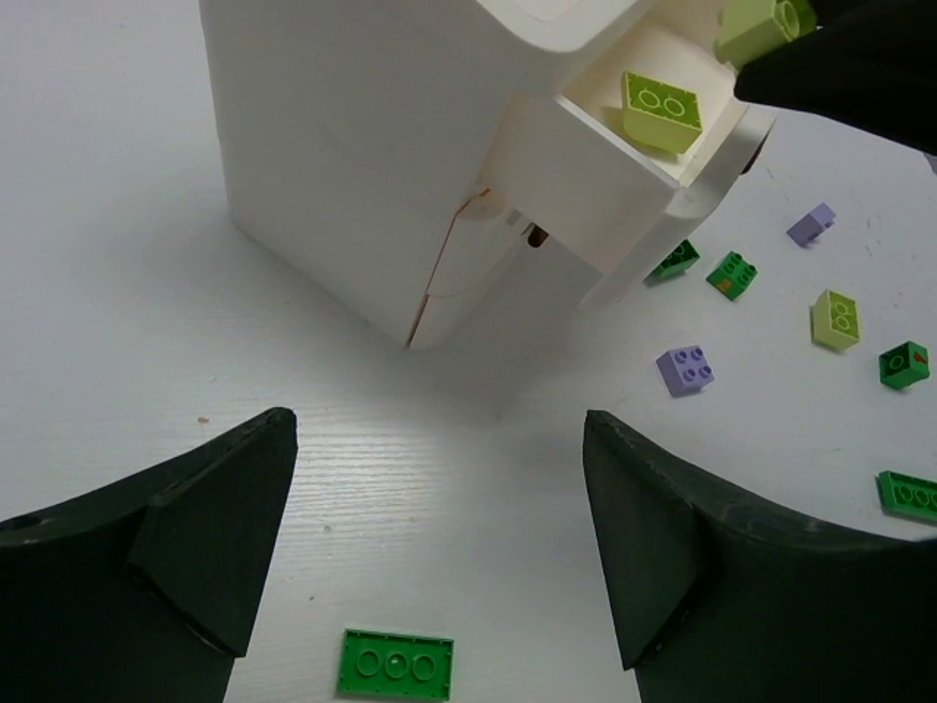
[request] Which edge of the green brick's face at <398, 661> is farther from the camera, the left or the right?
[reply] The right edge.
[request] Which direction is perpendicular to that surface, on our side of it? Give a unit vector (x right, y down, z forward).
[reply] [0.27, -0.51, -0.81]
